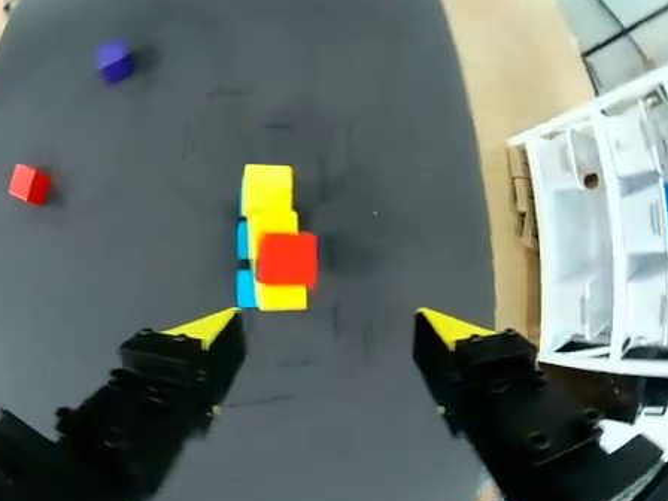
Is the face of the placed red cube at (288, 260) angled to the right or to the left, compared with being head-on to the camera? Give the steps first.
Normal (right, down, forward): (0.30, -0.01, -0.96)
Result: Right.

